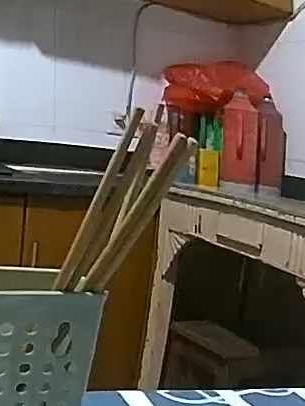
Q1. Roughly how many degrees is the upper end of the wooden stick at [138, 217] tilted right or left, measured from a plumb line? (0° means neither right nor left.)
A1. 26° right

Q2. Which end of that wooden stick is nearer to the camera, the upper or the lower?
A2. upper

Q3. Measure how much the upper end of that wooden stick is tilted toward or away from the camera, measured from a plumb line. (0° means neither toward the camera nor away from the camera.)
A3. 10° toward

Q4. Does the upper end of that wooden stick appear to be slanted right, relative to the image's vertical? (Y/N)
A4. Y

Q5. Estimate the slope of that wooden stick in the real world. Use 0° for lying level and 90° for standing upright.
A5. 63°

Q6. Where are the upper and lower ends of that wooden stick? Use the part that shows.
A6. [187, 137] and [85, 296]

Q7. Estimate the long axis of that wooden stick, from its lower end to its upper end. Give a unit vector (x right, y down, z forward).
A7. [0.55, -0.81, -0.20]

